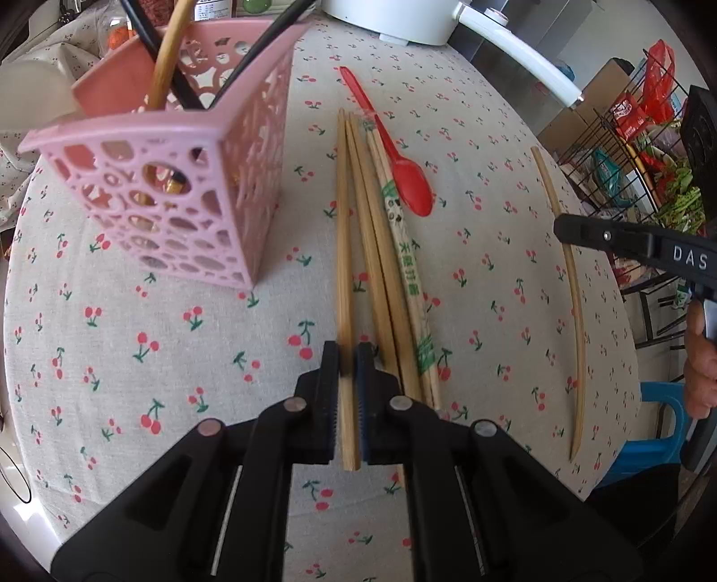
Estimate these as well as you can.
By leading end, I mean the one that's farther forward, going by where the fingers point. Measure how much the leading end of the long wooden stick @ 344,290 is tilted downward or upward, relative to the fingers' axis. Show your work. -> Ends: upper 340,109; lower 348,470
Axis, lower to upper (right, down, forward): x=-0.04, y=-0.95, z=0.31
Fingers: x=-0.05, y=-0.30, z=0.95
Result: 54 degrees up
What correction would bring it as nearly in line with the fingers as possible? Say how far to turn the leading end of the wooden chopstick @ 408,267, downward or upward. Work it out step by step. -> Ends: upper 370,127; lower 434,409
Axis, lower to upper (right, down, forward): x=-0.15, y=-0.95, z=0.27
Fingers: x=-0.05, y=-0.30, z=0.95
Result: Turn it 56 degrees down
